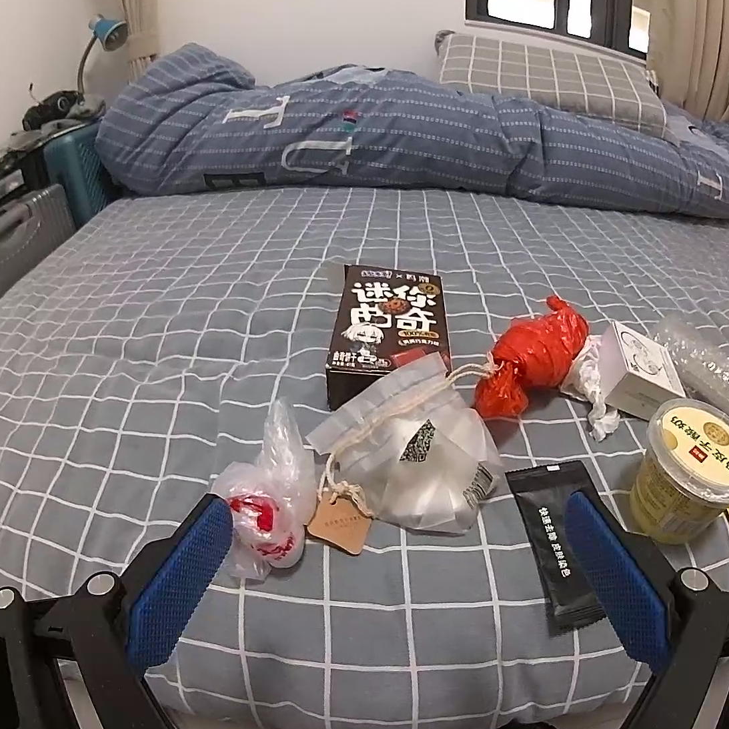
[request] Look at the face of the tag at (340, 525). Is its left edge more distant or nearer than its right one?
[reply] nearer
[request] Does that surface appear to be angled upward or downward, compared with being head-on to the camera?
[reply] up
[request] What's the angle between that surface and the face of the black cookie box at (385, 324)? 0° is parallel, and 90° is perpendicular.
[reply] 14°
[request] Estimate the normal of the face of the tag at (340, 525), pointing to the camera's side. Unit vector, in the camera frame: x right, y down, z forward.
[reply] x=0.30, y=-0.74, z=-0.60
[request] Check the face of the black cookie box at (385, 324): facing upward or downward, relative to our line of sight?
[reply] up
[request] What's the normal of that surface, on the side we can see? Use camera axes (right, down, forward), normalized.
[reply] x=0.06, y=-0.73, z=-0.68
